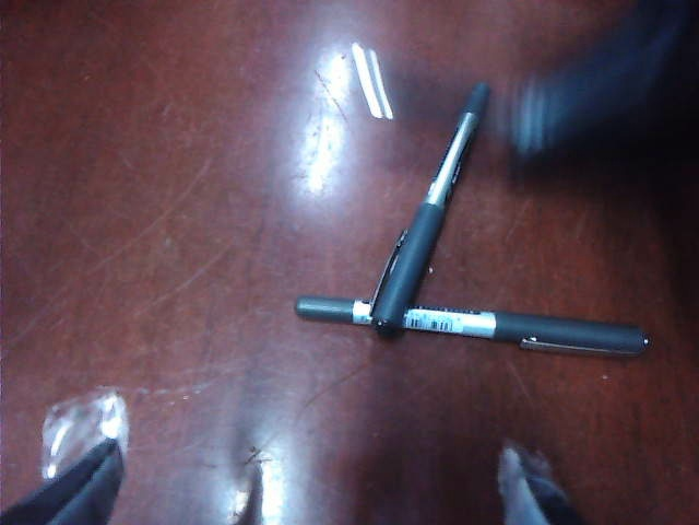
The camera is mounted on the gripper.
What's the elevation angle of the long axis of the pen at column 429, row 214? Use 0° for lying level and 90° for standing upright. 5°
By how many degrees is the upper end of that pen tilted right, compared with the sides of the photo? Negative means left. 23
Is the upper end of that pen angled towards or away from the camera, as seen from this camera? away
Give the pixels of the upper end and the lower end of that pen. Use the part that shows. column 485, row 84 and column 379, row 333
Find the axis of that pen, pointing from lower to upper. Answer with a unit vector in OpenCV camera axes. x=0.40, y=-0.81, z=0.44
